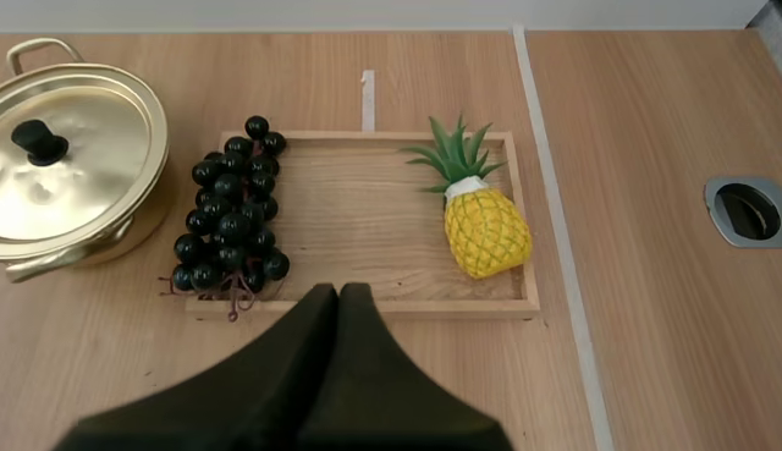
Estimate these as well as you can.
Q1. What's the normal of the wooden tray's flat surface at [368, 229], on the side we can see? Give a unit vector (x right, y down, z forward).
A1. x=0.00, y=-0.39, z=-0.92

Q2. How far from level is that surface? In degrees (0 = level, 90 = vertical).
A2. 0°

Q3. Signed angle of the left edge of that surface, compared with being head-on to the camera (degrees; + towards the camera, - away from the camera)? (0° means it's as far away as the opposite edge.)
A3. -3

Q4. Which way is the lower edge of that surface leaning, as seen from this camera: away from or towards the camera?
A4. Towards the camera

